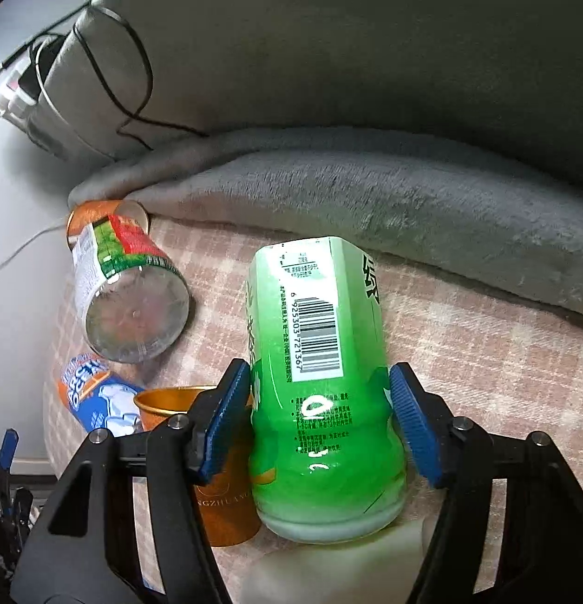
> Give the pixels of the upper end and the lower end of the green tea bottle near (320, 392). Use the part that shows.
(308, 238) and (333, 542)
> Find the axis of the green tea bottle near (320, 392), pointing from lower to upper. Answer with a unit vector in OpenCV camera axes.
x=-0.05, y=-0.94, z=0.35
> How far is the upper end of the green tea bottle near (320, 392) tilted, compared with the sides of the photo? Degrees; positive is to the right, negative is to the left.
-5
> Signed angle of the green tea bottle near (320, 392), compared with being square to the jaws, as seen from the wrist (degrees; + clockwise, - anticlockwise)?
-6
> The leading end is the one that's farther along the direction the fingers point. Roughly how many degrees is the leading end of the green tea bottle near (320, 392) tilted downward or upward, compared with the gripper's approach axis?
54° up.
